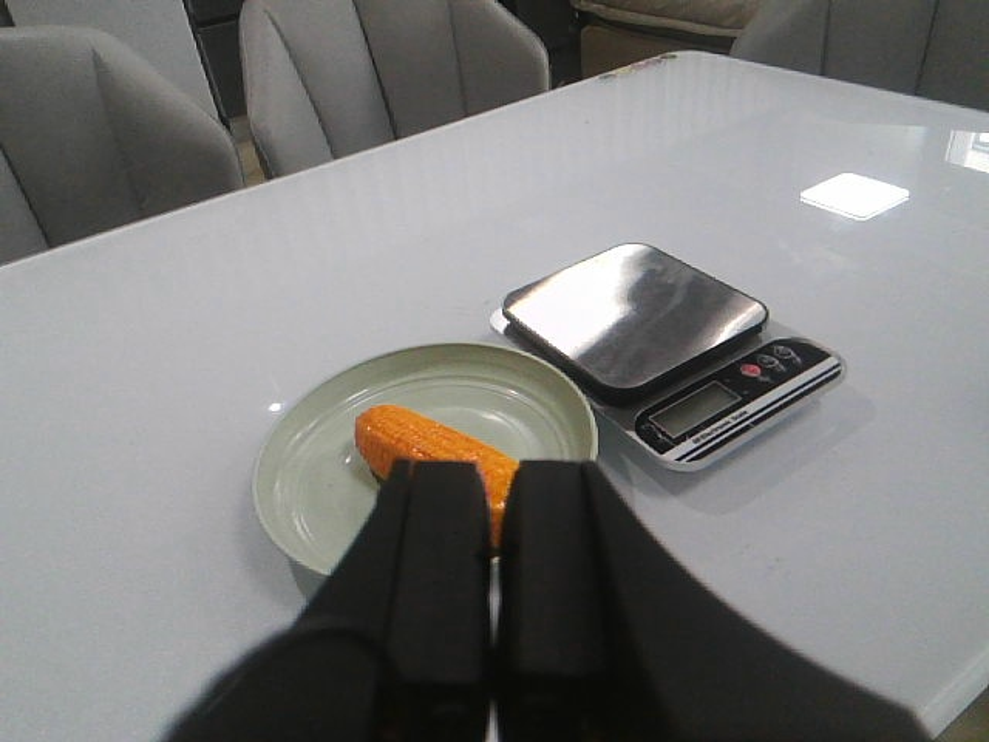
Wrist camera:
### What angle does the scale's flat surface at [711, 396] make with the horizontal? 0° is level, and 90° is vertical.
7 degrees

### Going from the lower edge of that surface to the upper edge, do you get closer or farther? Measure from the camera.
Farther

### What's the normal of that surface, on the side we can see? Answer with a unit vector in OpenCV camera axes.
x=-0.04, y=-0.73, z=-0.68

